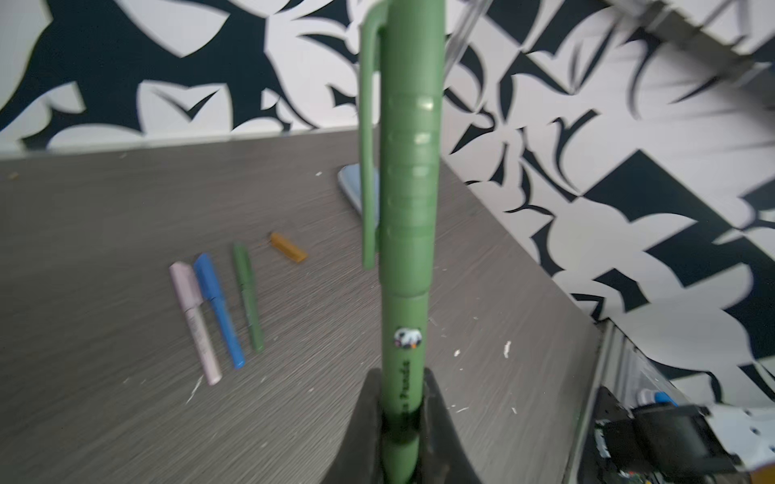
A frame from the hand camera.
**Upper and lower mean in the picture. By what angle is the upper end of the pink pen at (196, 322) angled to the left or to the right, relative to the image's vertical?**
17° left.

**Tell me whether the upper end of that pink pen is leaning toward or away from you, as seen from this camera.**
Away.

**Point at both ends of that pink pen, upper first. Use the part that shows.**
(177, 261) and (216, 383)

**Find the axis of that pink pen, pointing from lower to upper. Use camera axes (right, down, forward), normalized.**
x=-0.52, y=-0.80, z=0.30

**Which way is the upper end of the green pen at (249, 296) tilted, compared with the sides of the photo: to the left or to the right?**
Left.

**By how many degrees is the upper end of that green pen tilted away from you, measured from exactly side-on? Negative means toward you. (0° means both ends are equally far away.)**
24

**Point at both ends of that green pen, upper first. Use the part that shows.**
(238, 242) and (260, 352)

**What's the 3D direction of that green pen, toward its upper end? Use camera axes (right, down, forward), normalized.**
x=-0.40, y=-0.82, z=0.40

